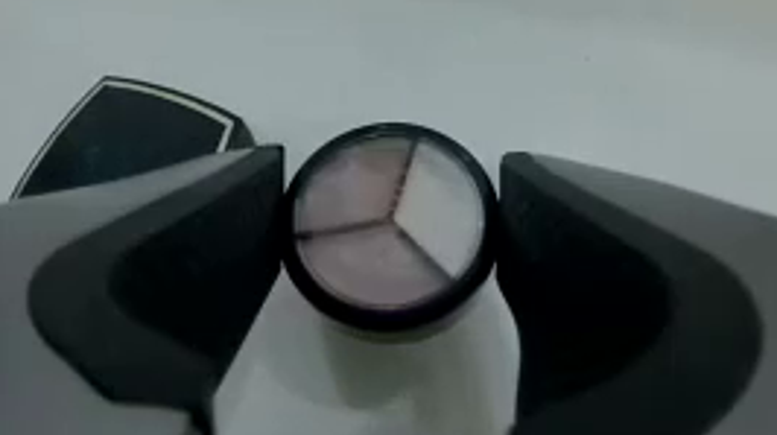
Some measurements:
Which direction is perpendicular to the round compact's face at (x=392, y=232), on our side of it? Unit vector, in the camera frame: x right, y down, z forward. x=0.01, y=-0.15, z=-0.99
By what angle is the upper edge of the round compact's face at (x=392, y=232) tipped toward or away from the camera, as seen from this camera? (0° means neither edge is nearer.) 7 degrees away
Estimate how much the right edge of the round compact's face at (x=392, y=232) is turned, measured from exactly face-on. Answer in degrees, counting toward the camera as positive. -1
